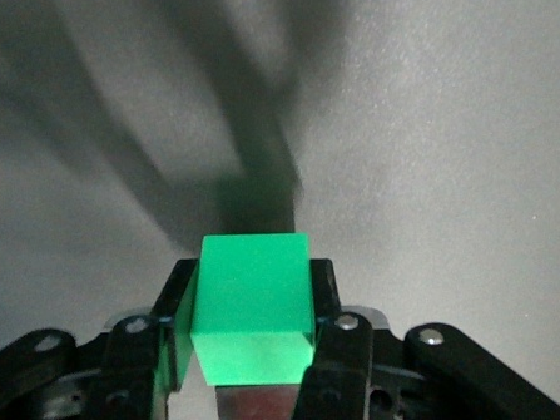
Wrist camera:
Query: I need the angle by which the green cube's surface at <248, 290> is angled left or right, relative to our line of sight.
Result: Left by 5 deg
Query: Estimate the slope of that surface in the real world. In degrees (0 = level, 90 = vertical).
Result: 90 deg
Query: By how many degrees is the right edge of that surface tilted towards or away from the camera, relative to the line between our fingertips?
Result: 0 deg
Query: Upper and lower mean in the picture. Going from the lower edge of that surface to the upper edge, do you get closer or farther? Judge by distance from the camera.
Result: Farther
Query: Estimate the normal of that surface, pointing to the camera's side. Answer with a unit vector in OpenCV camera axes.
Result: (-0.03, -0.66, -0.75)
